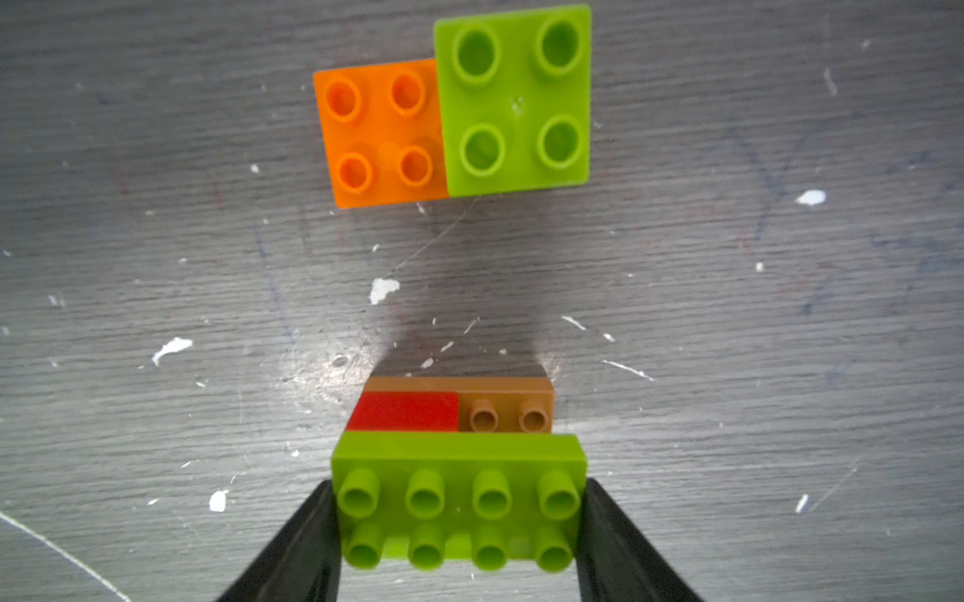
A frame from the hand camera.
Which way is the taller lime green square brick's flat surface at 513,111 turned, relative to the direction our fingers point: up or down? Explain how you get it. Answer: Normal (right, down, forward): (0.00, 0.30, -0.95)
Fingers: (-0.03, -0.44, 0.90)
Result: Up
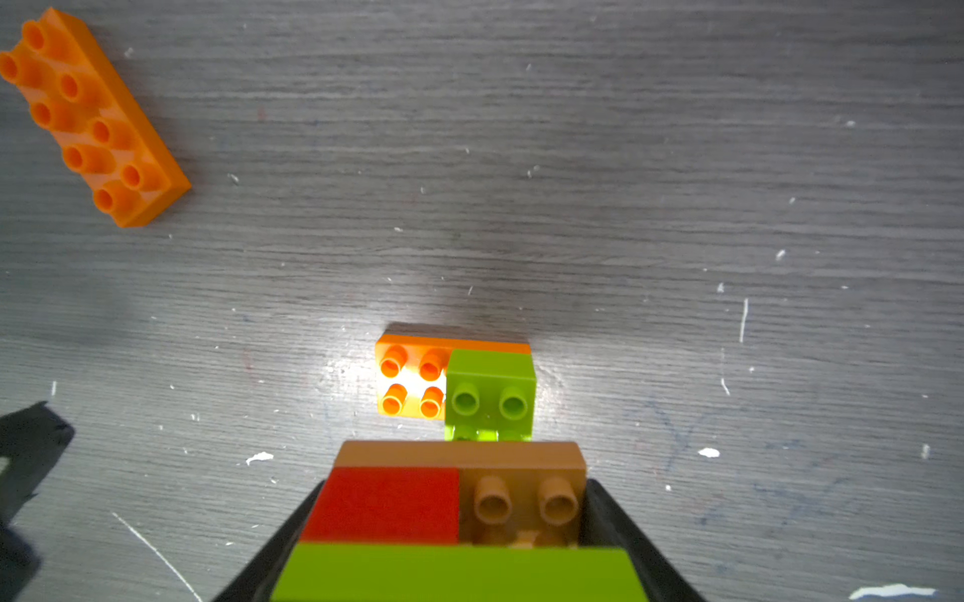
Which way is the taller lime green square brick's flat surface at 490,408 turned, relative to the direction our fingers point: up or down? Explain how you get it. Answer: Normal (right, down, forward): (-0.09, 0.20, -0.98)
Fingers: (-0.03, -0.44, 0.90)
Result: Up
